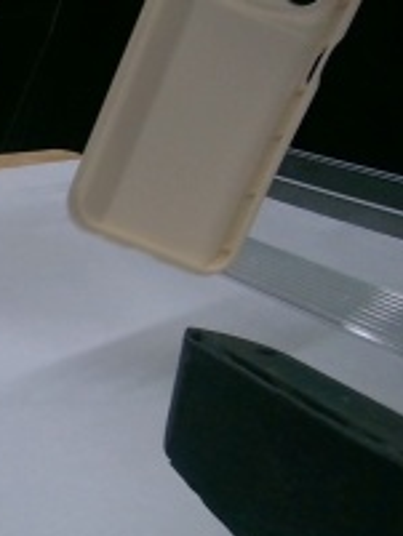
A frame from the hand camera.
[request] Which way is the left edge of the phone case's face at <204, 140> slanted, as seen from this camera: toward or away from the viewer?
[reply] toward the viewer
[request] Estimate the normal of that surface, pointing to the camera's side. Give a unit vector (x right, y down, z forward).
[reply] [0.51, 0.08, -0.85]
